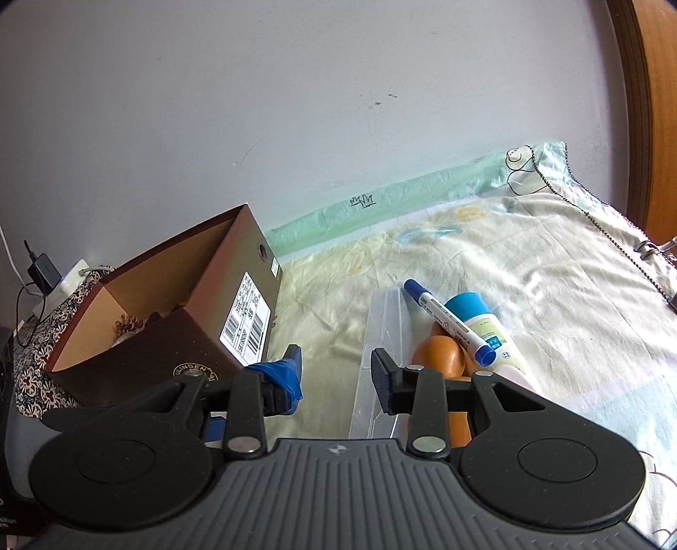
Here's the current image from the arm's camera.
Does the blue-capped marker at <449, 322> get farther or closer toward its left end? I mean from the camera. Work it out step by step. Ends: left <405, 281>; right <492, 362>
Axis, right to left (right, down, forward): (-0.21, -0.33, 0.92)
Result: Farther
